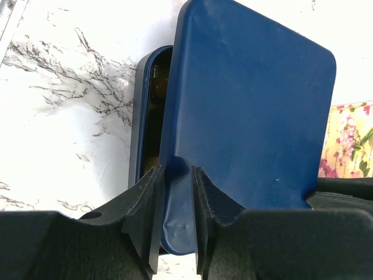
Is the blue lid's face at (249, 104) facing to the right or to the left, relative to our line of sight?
right
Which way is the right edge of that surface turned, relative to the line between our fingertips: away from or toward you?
away
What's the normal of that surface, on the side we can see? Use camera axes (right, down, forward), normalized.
(0.43, 0.14, -0.89)
